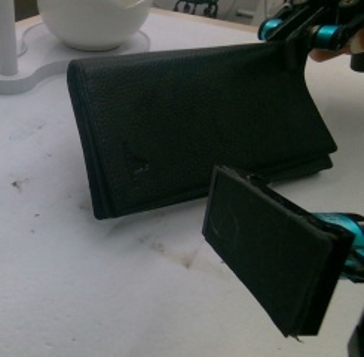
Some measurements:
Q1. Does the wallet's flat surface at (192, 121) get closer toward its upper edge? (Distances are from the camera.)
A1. No.

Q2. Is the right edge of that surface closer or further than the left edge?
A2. Further.

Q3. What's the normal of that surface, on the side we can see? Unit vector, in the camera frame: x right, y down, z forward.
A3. (0.60, -0.14, -0.79)

